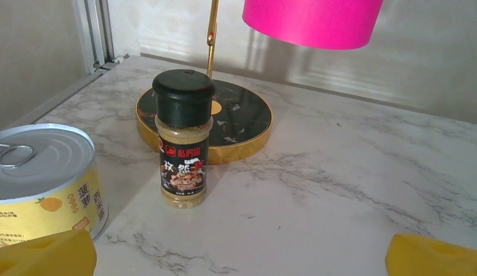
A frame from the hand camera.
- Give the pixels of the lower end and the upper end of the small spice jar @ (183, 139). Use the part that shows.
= (181, 207) and (186, 69)
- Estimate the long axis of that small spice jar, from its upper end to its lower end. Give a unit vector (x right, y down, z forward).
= (-0.14, 0.82, 0.55)
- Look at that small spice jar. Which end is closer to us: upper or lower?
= upper
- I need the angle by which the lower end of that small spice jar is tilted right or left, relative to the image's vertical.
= 2° left
